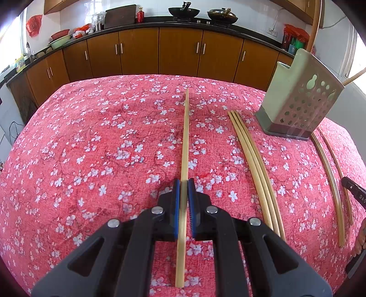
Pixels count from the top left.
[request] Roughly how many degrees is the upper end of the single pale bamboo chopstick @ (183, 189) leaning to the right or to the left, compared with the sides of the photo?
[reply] To the right by 2 deg
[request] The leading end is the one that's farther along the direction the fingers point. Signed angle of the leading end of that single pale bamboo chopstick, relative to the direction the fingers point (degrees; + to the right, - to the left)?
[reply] 3
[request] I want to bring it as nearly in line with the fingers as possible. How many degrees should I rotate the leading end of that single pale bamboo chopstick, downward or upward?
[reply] Turn it downward by 37 deg
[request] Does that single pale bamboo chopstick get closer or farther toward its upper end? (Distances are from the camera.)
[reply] Farther
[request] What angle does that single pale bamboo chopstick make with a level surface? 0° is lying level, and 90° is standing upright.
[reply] 0 deg
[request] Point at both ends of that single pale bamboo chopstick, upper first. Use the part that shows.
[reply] (187, 88) and (179, 287)
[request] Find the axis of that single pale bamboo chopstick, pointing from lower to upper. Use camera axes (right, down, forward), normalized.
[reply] (0.04, -0.78, 0.62)
